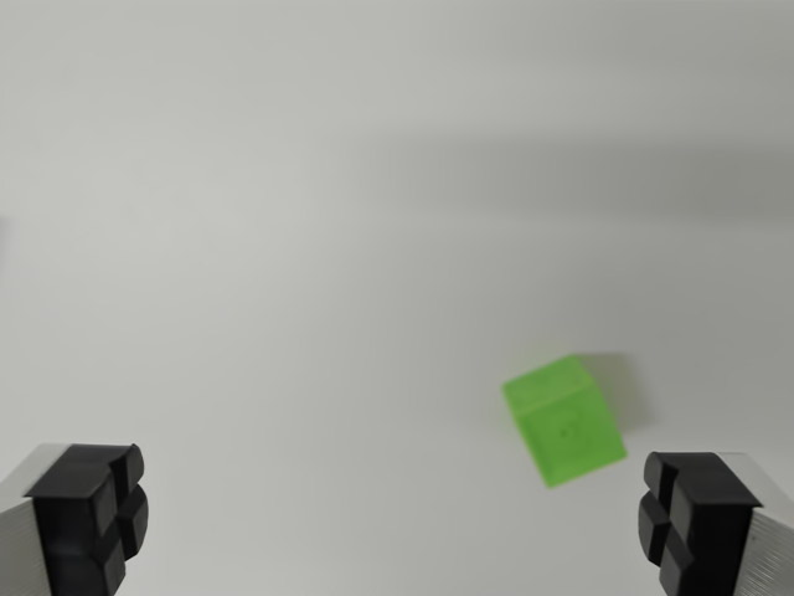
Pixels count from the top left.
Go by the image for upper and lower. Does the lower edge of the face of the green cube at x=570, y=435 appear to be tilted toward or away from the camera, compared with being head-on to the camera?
Away.

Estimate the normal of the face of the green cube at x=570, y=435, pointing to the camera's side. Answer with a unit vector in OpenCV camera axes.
[-0.01, 0.14, -0.99]

